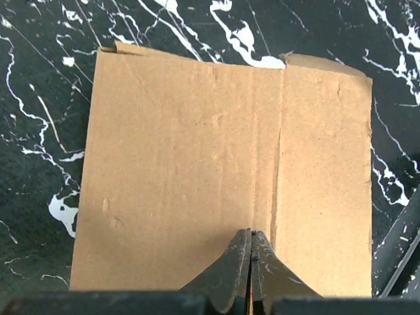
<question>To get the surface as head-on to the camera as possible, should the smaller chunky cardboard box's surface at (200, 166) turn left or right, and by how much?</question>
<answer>turn it 4 degrees right</answer>
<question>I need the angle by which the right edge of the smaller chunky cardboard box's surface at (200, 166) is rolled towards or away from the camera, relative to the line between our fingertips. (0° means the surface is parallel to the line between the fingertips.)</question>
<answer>5 degrees away</answer>
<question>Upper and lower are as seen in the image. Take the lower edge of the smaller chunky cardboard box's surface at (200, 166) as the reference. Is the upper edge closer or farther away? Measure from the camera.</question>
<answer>farther away</answer>
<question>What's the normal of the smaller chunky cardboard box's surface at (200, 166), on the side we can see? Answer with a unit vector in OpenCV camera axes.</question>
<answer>[-0.03, -0.22, -0.98]</answer>
